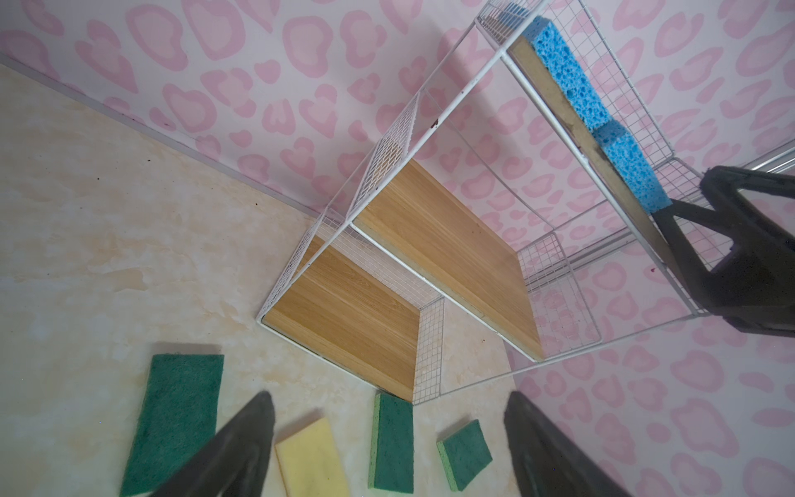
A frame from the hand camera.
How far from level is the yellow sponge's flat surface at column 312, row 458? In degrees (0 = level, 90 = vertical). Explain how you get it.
Normal (right, down, forward): x=0.64, y=-0.51, z=-0.57
Up: x=0.64, y=-0.51, z=-0.57
Result: 0 deg
